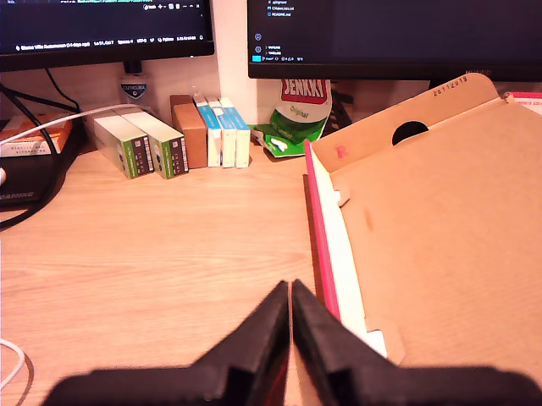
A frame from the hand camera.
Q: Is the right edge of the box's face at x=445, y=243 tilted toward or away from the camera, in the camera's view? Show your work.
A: Normal (right, down, forward): x=-0.45, y=-0.78, z=-0.45
Result: Toward.
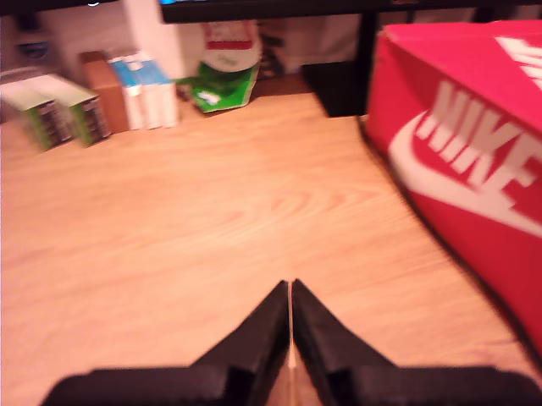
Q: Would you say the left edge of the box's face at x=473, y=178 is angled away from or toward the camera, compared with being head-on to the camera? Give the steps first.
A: Normal (right, down, forward): x=-0.99, y=0.02, z=-0.17
Result: Away.
